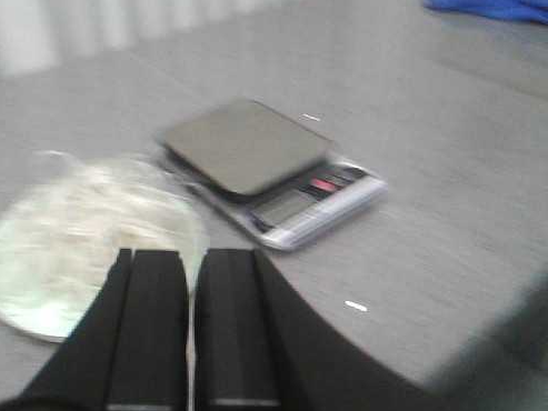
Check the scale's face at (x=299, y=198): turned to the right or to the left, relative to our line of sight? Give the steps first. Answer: Normal (right, down, forward): [0.13, -0.73, -0.67]
Result: Right
